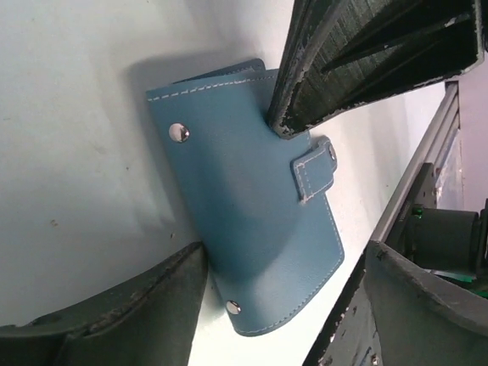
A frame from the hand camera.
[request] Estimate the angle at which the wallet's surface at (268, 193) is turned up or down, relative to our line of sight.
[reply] 1 degree up
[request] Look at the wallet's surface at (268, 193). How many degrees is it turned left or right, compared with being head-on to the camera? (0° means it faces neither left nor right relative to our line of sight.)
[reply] 46 degrees right
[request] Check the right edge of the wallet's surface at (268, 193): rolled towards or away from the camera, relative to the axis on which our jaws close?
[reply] away
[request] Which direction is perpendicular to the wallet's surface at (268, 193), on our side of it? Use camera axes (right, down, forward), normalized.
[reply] [0.67, -0.03, -0.74]
